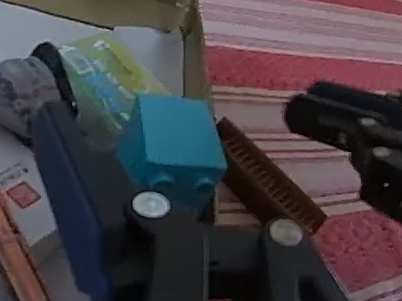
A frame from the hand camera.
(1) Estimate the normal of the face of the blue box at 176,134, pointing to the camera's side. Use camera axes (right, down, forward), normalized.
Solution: [0.35, -0.69, -0.63]
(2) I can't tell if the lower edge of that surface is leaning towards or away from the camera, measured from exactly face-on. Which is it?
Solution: towards the camera
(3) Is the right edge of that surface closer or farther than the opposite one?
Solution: farther
